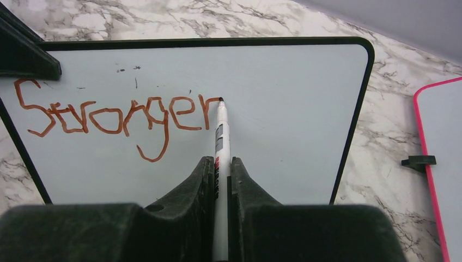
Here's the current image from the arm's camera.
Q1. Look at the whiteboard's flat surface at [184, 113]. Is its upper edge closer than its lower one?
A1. Yes.

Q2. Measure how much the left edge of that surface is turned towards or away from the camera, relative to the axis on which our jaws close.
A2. Towards by 7°.

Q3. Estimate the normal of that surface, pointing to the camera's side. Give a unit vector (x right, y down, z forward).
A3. (0.11, 0.48, -0.87)

